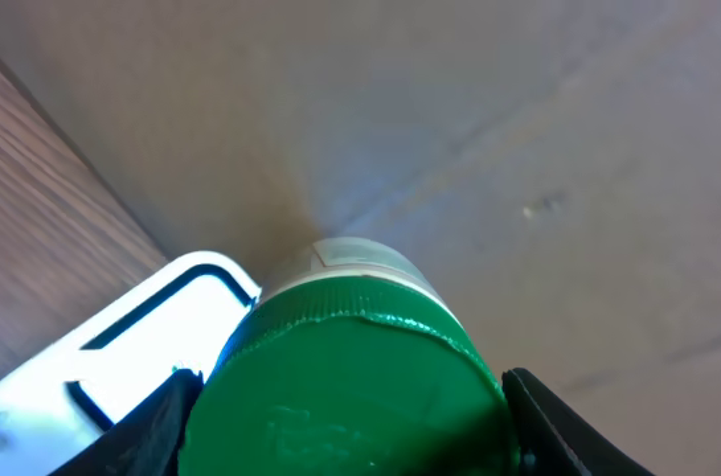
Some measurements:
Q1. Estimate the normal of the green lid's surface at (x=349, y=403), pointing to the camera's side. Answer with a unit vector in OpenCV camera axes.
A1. [0.09, 0.18, -0.98]

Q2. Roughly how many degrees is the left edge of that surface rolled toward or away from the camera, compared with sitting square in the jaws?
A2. 6° toward

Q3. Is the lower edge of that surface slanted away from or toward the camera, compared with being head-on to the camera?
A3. Away

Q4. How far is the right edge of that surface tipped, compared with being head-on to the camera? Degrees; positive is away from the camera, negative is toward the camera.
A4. 5

